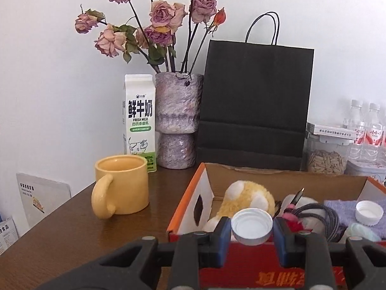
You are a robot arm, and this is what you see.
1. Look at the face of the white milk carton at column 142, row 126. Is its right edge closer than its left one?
no
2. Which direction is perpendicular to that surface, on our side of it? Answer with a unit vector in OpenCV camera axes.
(0.39, 0.20, -0.90)
